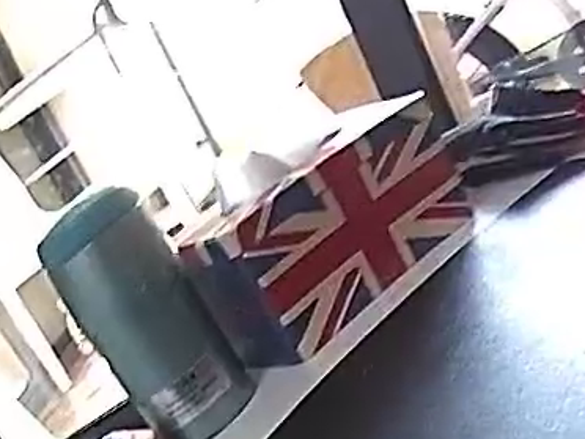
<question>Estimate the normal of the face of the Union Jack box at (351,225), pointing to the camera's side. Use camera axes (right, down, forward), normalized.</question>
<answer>x=0.53, y=-0.09, z=-0.84</answer>
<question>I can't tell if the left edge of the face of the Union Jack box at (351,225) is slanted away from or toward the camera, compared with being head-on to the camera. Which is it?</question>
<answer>toward the camera</answer>
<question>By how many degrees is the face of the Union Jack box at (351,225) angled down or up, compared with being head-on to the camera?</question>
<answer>5 degrees up</answer>
